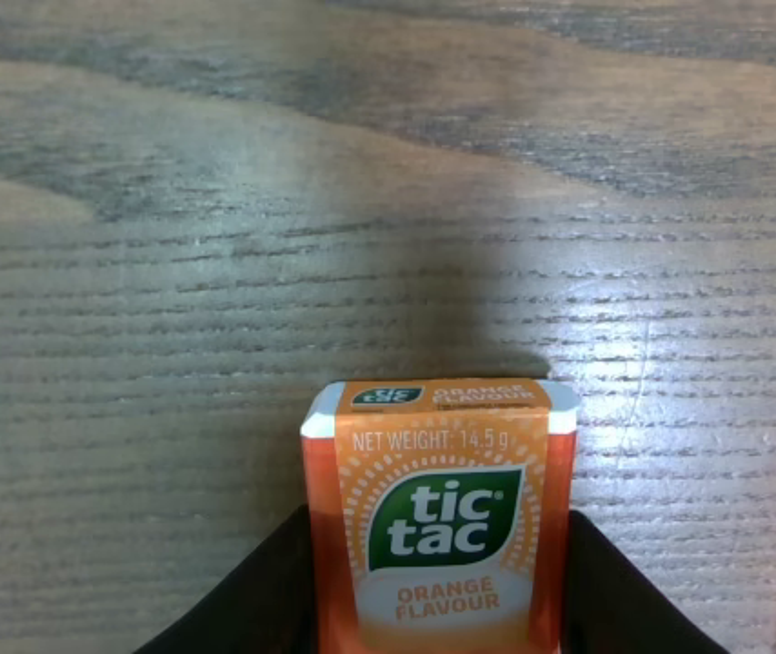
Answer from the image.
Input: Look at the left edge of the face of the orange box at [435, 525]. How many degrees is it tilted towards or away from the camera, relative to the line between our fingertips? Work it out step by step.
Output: Normal (right, down, forward): (-0.04, 0.14, -0.99)
Line between the fingertips: (0.99, 0.01, -0.13)
Result: 5° towards
